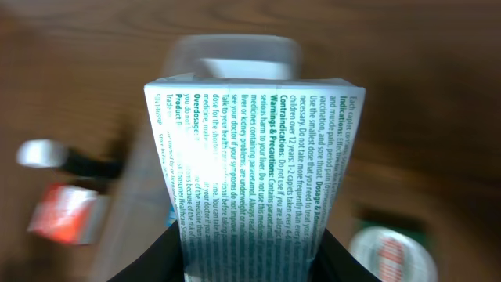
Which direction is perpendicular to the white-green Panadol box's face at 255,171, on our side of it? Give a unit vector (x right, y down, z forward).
(-0.05, 0.29, -0.95)
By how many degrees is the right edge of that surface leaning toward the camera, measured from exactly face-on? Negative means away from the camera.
2
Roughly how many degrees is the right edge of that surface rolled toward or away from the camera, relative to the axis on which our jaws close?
toward by 3 degrees
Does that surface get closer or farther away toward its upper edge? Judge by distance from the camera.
closer
